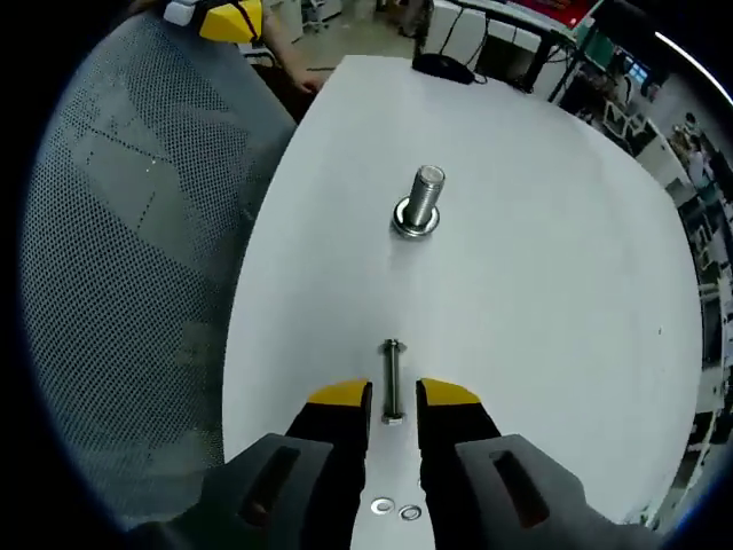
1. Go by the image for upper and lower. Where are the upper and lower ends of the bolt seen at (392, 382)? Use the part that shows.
(391, 339) and (392, 424)
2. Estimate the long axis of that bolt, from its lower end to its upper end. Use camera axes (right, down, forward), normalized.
[0.01, -0.93, 0.37]
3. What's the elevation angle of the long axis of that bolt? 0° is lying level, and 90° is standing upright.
4 deg
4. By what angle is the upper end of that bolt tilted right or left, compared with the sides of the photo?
left by 1 deg
